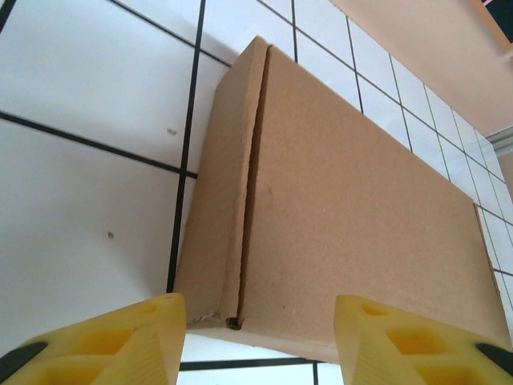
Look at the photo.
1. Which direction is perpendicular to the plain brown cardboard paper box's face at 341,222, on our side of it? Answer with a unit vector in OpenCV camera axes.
(0.61, -0.32, -0.72)
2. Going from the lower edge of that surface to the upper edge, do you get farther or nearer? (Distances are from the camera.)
farther
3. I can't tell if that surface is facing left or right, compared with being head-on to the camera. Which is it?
right
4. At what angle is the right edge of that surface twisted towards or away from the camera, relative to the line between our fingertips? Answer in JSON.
{"direction": "away", "degrees": 38}
